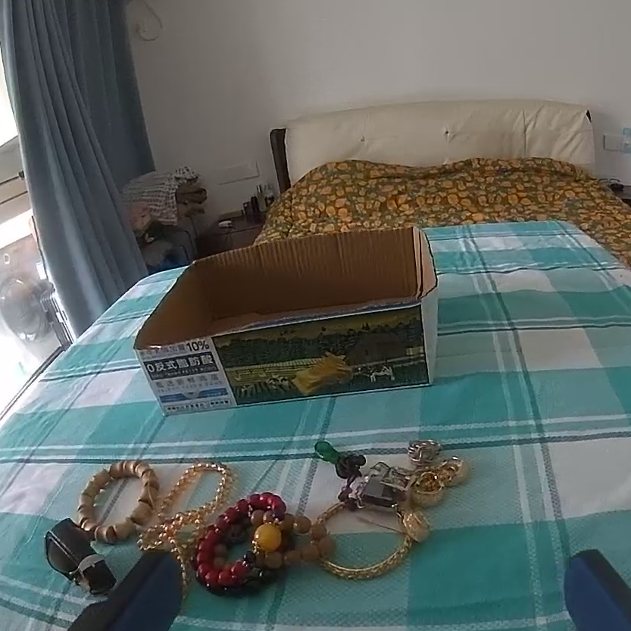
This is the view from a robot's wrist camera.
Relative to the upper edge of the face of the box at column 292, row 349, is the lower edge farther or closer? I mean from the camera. farther
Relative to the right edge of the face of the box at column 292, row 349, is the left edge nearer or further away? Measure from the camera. further away
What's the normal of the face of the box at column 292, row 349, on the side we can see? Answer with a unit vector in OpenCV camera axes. (-0.10, 0.46, -0.88)
